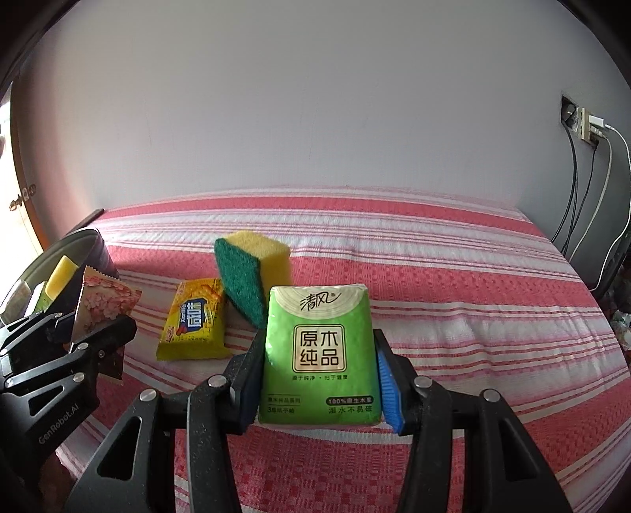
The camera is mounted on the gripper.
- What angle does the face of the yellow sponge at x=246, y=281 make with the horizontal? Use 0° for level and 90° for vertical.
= 83 degrees
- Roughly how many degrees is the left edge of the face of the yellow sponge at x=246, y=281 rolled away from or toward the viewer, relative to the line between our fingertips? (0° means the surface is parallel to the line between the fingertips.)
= away by 36 degrees
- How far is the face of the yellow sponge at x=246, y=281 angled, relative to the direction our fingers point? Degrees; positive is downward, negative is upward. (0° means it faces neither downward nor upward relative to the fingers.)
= 19
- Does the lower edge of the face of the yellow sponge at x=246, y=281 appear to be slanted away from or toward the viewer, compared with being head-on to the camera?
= away
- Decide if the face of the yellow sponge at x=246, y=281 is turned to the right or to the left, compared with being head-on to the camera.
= left
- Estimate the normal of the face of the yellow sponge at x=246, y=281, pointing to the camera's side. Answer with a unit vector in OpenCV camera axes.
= (-0.59, 0.41, -0.69)
